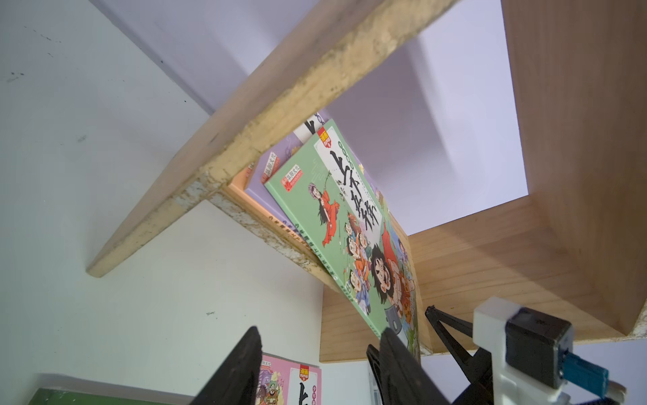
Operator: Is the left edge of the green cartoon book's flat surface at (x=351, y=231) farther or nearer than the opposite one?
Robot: Nearer.
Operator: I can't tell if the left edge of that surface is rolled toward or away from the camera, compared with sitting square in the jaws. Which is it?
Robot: Toward.
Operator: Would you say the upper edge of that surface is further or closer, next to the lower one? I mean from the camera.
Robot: Further.
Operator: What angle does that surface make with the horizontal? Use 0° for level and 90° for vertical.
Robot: 4°.
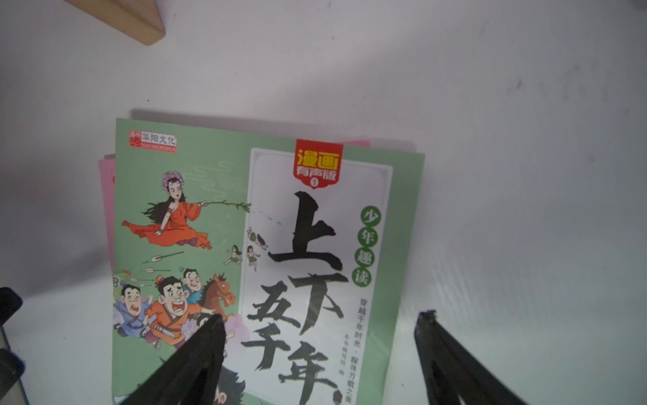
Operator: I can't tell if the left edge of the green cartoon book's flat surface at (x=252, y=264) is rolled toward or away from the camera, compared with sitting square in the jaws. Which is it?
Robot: Away.
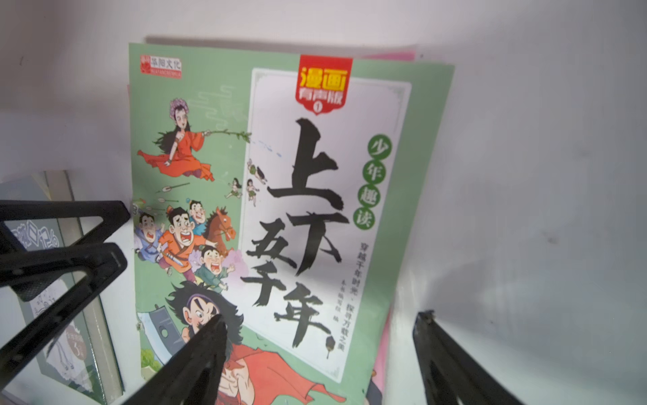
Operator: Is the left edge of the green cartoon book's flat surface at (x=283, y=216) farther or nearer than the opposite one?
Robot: Farther.
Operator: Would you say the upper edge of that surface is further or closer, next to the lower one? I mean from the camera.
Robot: Closer.
